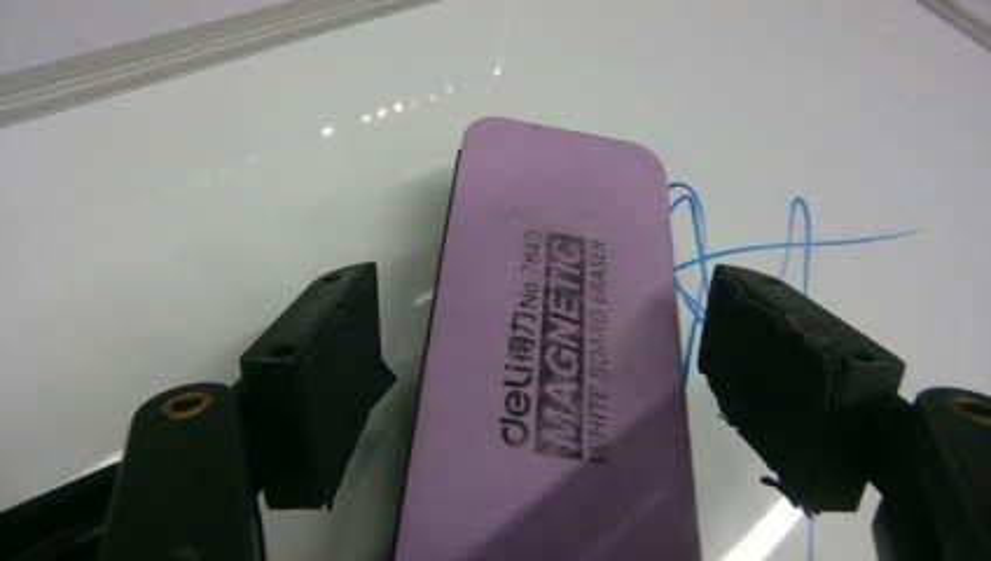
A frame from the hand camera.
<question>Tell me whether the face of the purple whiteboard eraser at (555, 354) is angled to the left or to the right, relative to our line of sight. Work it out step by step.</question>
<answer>Normal (right, down, forward): (0.13, -0.43, -0.89)
Result: right</answer>
